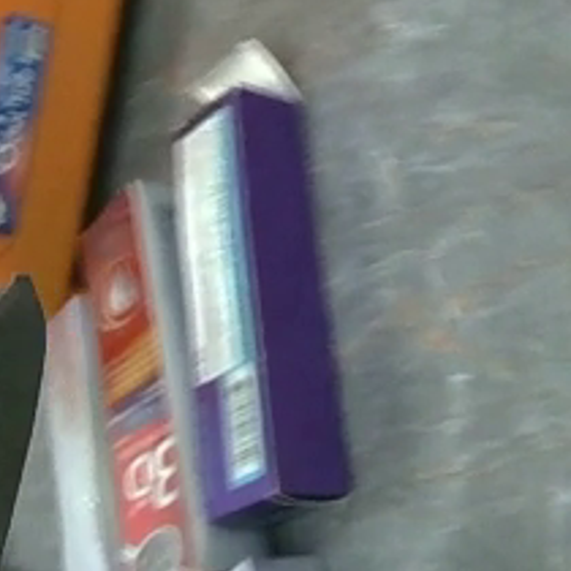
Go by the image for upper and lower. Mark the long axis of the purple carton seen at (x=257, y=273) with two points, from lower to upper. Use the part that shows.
(x=280, y=511) and (x=235, y=43)
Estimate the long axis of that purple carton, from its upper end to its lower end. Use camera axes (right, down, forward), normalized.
[0.10, 0.92, -0.37]
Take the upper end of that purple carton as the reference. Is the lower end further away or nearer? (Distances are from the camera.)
nearer
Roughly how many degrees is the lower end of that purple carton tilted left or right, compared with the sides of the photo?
6 deg right
